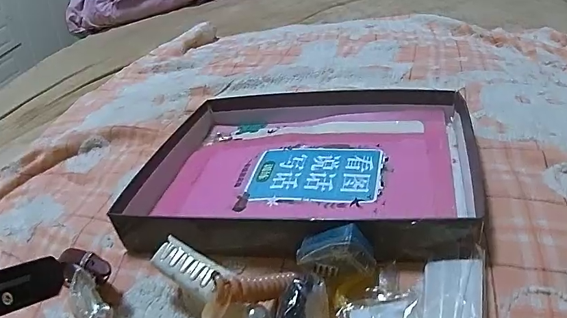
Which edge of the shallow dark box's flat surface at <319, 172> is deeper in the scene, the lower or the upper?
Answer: the upper edge
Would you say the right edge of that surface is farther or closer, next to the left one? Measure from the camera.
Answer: closer
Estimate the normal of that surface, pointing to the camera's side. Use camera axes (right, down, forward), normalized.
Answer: [-0.18, -0.84, -0.51]
